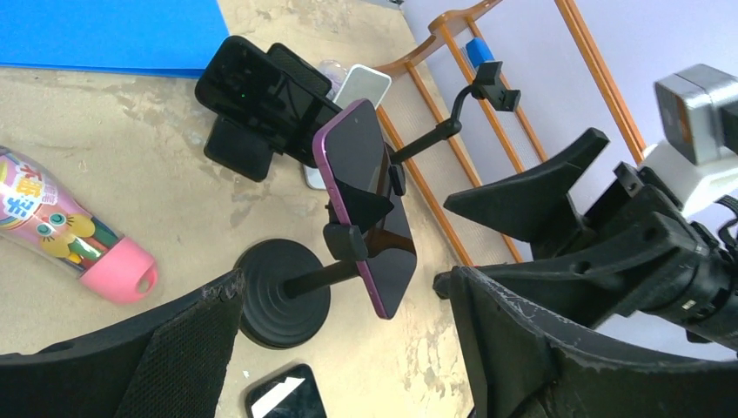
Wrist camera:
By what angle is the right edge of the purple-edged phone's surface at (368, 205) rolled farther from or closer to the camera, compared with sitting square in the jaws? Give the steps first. Normal (right, down, forward): x=0.88, y=-0.02, z=-0.48
Line between the fingertips: x=1.00, y=0.01, z=-0.01
Result: farther by 62 degrees
